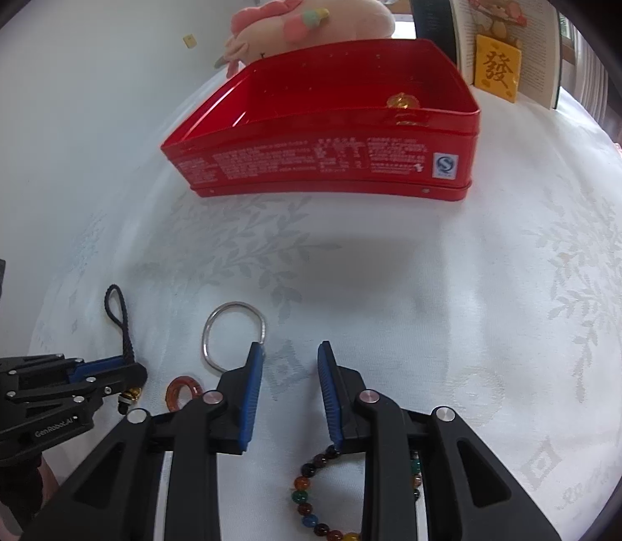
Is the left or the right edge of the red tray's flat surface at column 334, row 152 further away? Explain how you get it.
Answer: Normal (right, down, forward): x=-0.27, y=0.86, z=-0.43
Result: Left.
